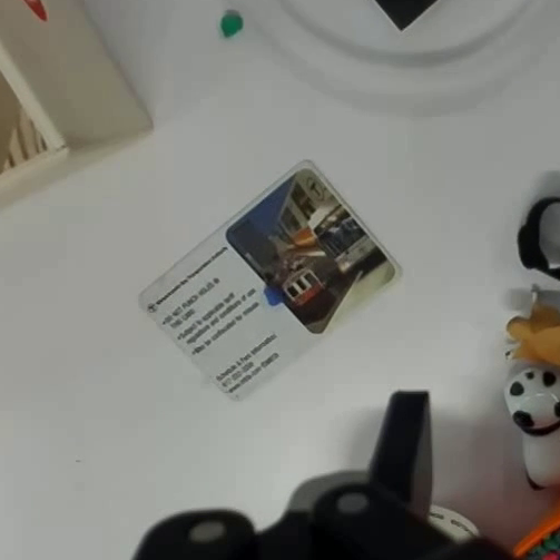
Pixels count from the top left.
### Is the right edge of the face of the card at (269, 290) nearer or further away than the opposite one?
Nearer

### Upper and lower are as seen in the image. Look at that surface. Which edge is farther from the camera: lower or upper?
Lower

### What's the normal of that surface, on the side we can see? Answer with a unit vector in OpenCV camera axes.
[-0.23, 0.32, -0.92]

